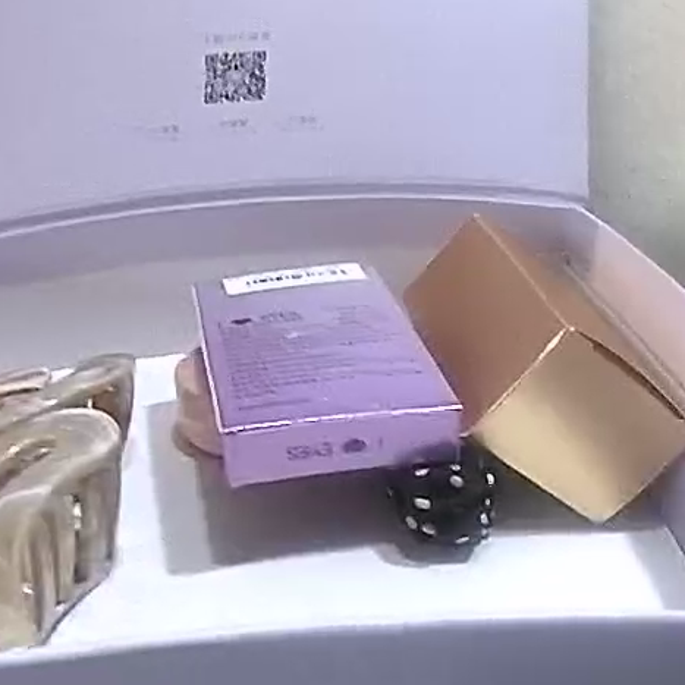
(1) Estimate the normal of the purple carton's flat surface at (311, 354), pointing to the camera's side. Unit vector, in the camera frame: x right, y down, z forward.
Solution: (0.00, -0.90, -0.44)
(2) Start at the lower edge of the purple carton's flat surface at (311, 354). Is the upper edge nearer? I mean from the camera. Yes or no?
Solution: No
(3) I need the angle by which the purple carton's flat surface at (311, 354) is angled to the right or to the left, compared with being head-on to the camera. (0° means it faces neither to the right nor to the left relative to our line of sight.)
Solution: Left by 2°
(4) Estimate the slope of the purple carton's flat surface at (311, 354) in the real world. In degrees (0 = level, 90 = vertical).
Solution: 4°
